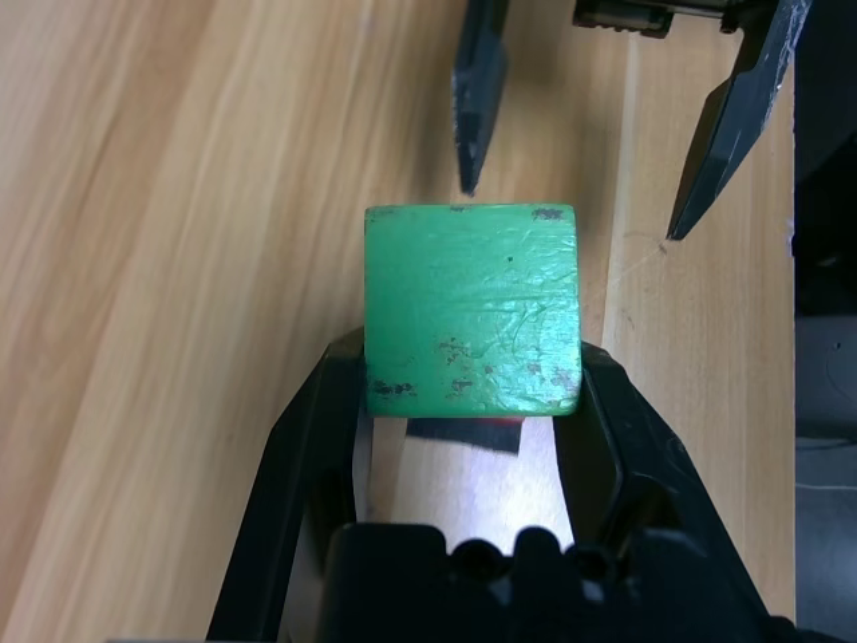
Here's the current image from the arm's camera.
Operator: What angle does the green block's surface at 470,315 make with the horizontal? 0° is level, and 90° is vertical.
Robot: 10 degrees
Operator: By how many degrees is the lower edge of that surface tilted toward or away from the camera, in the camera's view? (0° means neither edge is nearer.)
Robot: 5 degrees toward
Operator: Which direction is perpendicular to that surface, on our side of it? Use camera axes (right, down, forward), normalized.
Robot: (0.00, -0.08, -1.00)
